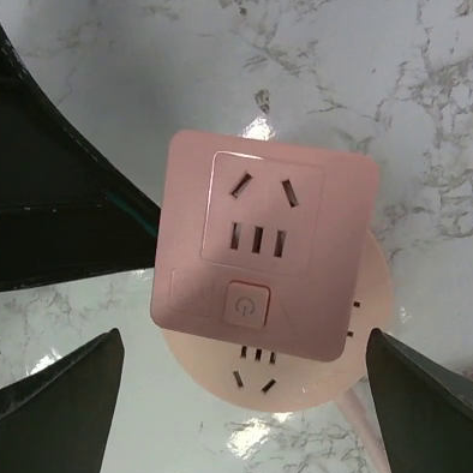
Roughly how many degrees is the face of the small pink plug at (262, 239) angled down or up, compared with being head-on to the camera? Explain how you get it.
Normal (right, down, forward): (-0.21, 0.08, -0.97)
Result: down by 5 degrees
